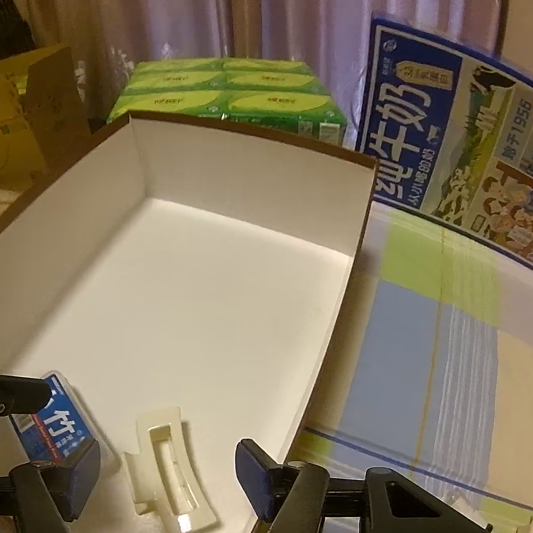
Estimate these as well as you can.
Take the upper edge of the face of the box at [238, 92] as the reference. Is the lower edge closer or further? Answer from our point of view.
Closer.

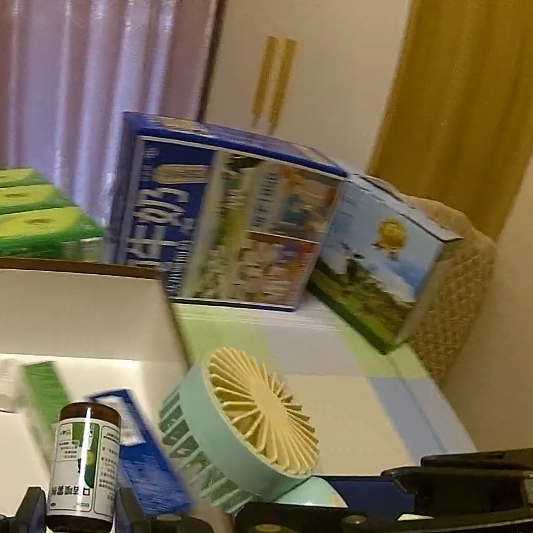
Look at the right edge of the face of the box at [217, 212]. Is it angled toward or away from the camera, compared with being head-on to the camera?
Away.

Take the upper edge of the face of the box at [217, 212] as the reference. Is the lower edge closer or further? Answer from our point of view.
Further.

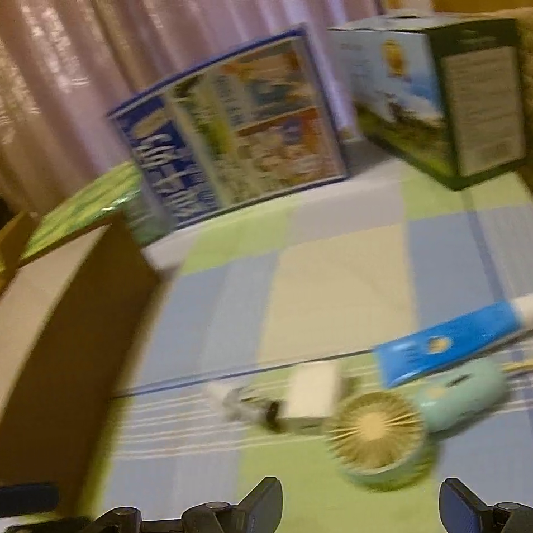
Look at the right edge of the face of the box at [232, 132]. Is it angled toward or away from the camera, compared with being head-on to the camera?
Toward.

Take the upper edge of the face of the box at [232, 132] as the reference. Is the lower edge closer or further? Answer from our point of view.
Further.

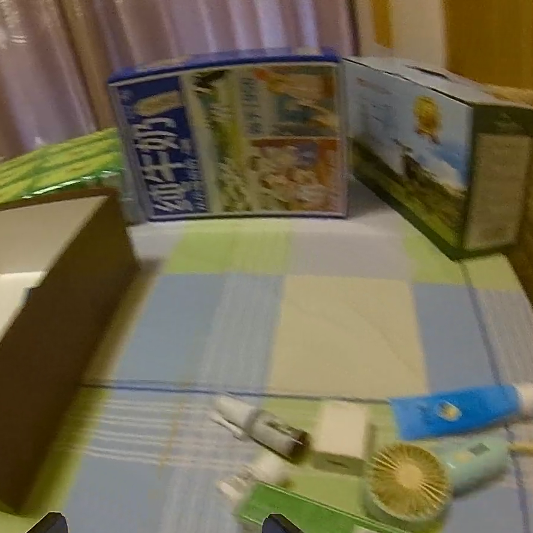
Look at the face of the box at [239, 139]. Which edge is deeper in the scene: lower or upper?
Lower.

